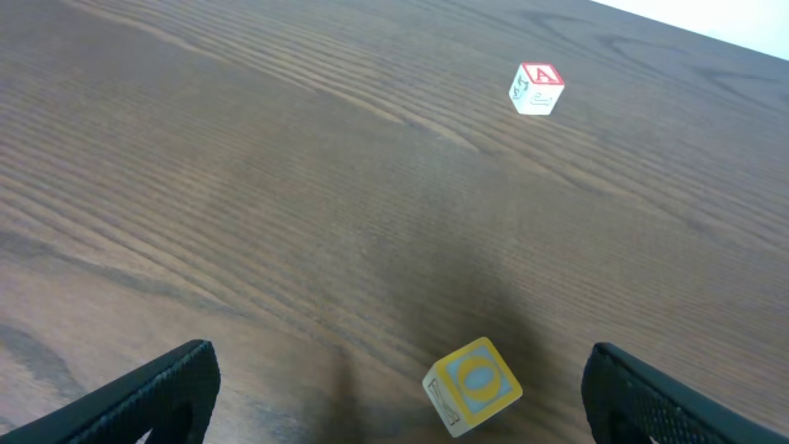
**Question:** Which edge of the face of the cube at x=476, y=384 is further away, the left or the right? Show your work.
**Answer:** Normal (right, down, forward): x=0.11, y=-0.54, z=-0.83
Result: the right edge

